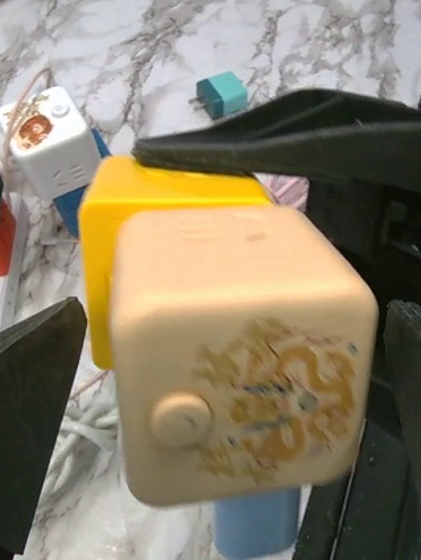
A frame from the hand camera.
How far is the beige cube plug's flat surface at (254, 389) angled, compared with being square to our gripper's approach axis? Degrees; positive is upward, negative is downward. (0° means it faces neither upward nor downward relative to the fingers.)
30
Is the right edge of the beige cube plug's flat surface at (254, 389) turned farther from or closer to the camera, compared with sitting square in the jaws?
Farther.
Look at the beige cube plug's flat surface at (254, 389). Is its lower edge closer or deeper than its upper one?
Deeper.
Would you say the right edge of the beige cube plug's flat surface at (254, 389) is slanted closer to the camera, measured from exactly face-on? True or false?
False.
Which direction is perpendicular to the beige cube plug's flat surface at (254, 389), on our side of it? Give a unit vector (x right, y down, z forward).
(0.09, 0.40, -0.91)
